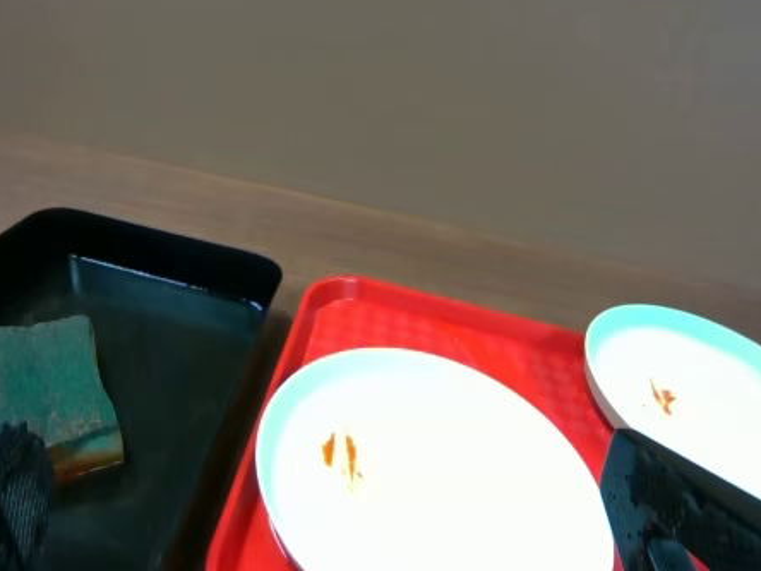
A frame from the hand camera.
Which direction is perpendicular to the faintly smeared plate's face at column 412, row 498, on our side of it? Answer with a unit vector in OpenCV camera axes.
(0.25, -0.82, -0.52)
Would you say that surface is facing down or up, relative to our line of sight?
up
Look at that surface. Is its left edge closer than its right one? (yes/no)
yes
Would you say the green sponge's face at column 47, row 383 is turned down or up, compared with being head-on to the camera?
up
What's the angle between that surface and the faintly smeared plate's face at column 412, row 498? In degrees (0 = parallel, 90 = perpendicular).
1°
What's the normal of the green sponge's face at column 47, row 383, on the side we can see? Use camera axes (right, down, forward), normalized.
(0.25, -0.81, -0.54)
